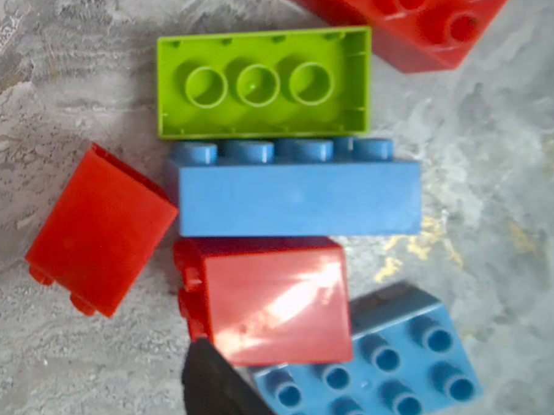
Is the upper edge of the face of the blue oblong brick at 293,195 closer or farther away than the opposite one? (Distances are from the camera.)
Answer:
Closer.
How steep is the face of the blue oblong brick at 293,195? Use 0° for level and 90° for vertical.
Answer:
1°.
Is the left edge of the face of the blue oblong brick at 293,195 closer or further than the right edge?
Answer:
Closer.
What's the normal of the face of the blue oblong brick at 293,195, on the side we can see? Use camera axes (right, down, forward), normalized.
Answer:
(0.36, 0.23, -0.90)
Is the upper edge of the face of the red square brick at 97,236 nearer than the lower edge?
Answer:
Yes.
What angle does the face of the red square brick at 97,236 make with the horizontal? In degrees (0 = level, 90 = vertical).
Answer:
0°.
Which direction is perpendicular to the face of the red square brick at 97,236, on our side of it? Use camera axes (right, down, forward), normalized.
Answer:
(0.36, 0.22, -0.91)
